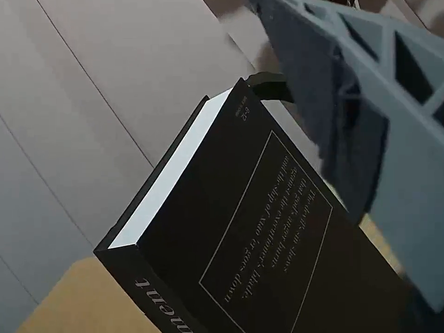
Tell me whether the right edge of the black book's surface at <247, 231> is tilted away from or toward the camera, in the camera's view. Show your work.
Normal (right, down, forward): x=0.73, y=-0.26, z=-0.63
Result: away
